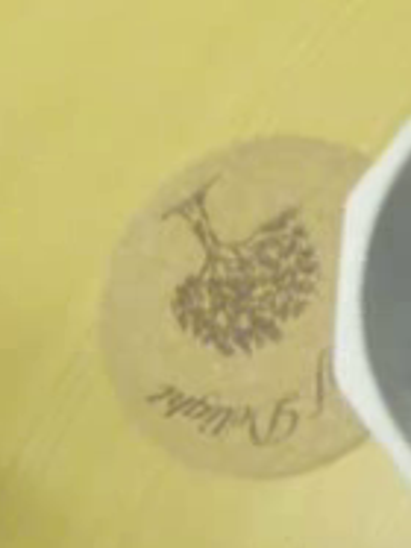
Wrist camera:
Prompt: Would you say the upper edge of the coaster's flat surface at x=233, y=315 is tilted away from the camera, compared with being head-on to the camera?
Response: yes

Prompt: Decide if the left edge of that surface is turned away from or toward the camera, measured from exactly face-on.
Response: away

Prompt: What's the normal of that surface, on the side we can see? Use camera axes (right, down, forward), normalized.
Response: x=-0.52, y=-0.31, z=-0.80

